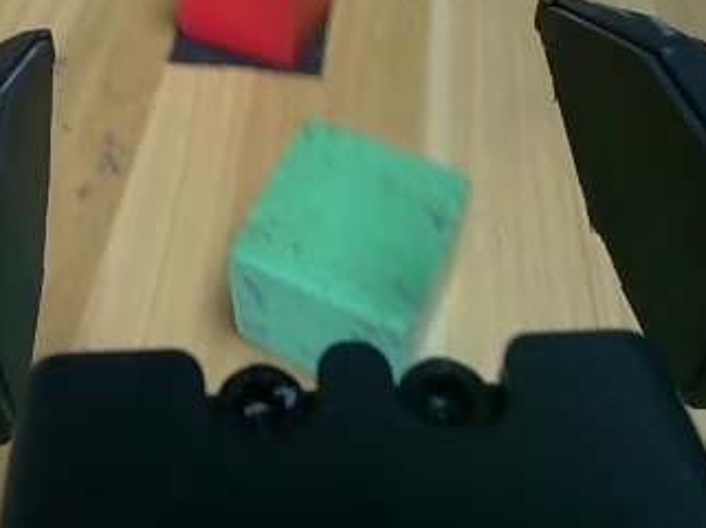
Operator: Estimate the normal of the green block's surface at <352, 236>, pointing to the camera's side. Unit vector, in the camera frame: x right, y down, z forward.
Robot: [0.03, -0.50, -0.86]
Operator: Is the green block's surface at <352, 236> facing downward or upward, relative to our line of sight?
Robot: upward
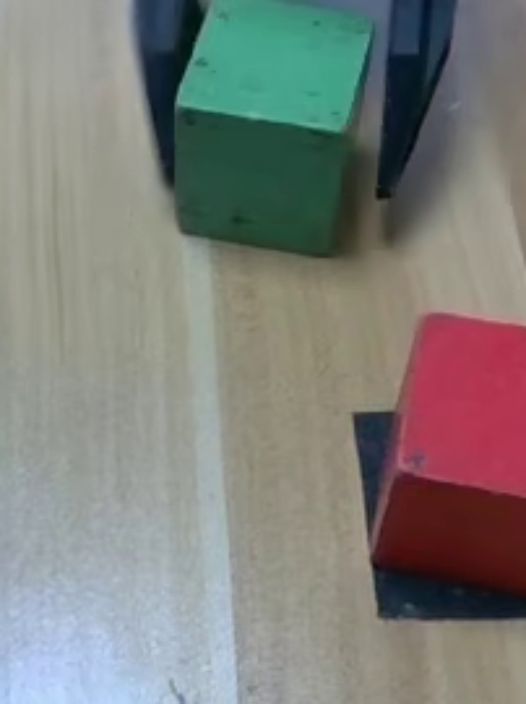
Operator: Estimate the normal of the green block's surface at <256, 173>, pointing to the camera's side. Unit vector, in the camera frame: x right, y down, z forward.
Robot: [-0.17, 0.70, -0.69]
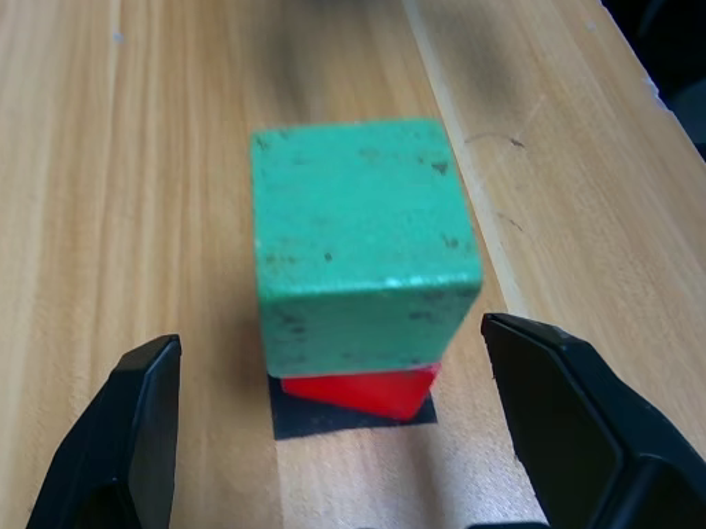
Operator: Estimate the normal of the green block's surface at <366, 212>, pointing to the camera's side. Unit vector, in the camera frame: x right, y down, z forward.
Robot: [0.07, -0.59, -0.81]
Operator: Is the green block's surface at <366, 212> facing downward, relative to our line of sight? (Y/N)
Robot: N
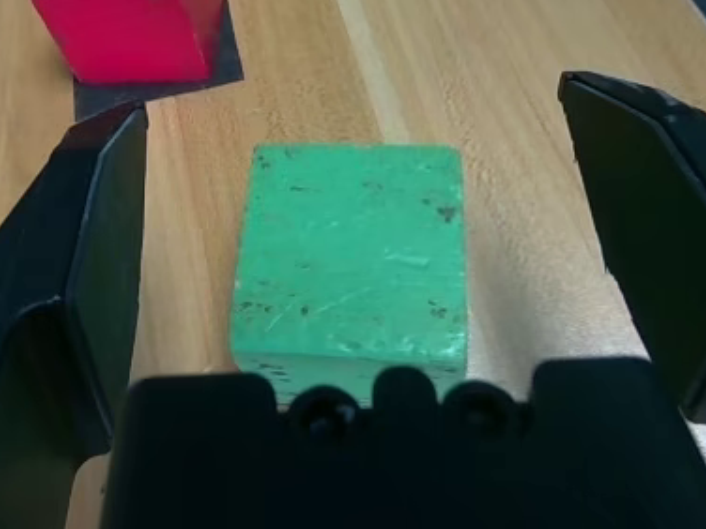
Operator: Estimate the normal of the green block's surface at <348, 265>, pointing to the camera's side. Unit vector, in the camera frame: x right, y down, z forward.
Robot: [-0.06, -0.38, -0.92]
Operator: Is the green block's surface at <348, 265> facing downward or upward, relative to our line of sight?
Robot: upward
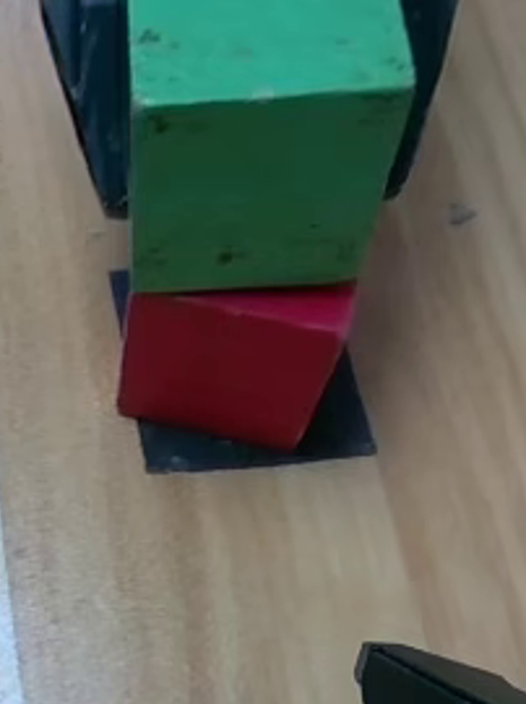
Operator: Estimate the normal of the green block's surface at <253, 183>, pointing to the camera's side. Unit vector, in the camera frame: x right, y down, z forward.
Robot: [0.13, 0.75, -0.64]
